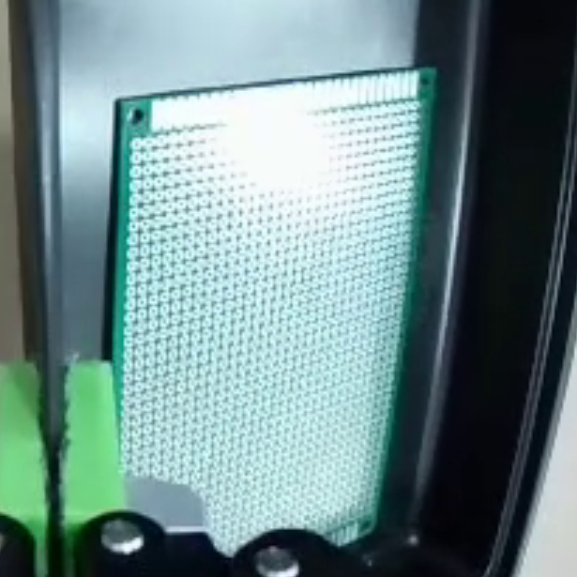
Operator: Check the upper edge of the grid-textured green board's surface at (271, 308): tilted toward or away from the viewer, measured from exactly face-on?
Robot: toward
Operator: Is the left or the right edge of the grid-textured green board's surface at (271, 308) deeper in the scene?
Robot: right
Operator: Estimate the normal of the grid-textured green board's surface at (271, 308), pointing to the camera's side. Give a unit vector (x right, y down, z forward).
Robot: (0.61, 0.39, -0.68)
